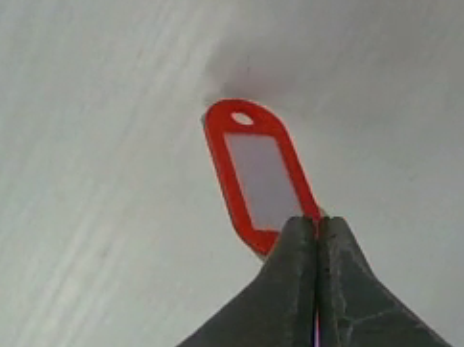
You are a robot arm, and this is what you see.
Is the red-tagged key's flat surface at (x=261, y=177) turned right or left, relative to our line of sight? Right.
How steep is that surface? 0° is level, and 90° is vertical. 88 degrees.
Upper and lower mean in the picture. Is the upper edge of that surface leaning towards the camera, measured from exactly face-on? Nope.
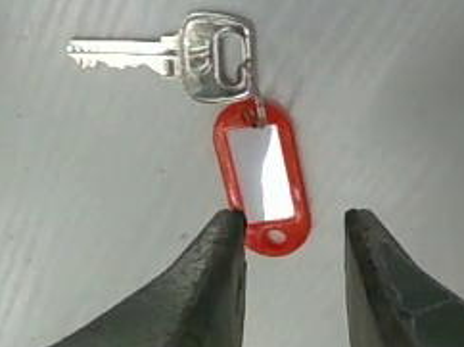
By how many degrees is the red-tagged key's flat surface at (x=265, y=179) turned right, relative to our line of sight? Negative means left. -14
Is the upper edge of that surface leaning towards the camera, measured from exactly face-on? Yep.
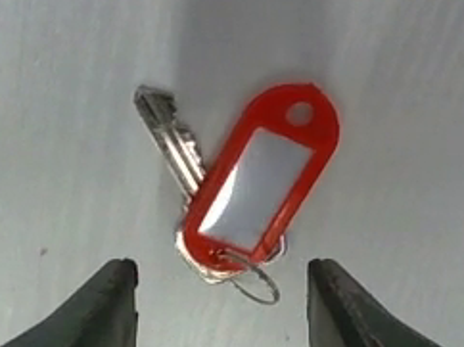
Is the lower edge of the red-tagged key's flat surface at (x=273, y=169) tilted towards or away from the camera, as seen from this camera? Away from the camera.
